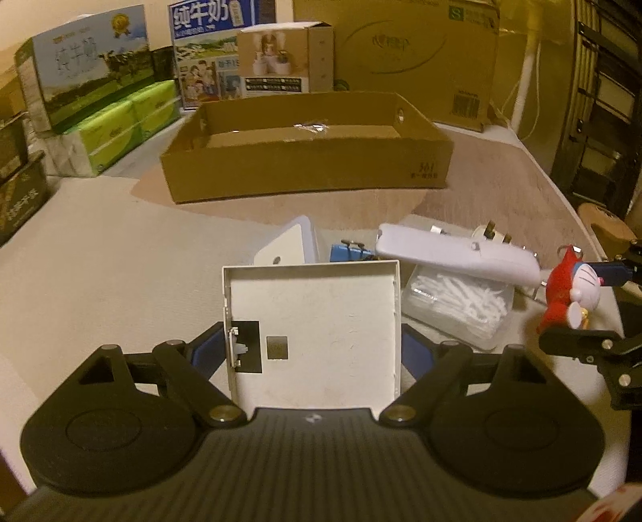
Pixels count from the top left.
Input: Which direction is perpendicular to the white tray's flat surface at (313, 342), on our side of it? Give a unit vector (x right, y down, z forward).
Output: x=-0.02, y=-0.18, z=-0.98
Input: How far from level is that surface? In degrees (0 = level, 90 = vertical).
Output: 33 degrees
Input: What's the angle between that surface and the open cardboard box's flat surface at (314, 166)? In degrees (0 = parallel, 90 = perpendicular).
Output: 58 degrees
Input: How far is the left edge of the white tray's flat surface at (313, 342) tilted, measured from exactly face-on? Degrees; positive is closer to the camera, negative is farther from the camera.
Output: -3
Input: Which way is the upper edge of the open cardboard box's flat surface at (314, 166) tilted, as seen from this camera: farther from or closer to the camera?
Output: Closer
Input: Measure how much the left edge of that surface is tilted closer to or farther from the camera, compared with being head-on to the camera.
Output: Closer by 6 degrees
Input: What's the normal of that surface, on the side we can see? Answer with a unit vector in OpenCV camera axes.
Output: x=0.11, y=0.73, z=-0.67
